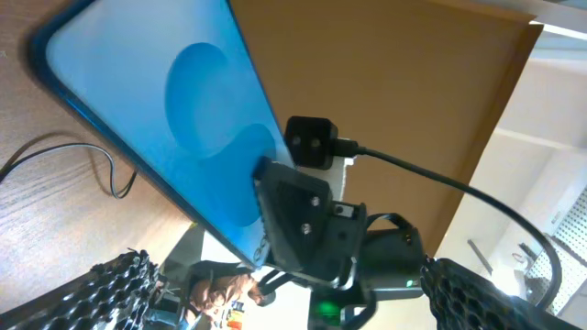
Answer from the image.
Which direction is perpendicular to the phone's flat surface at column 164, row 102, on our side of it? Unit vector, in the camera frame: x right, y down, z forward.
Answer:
[0.91, 0.13, -0.39]
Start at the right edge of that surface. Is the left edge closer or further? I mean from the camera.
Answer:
Closer.
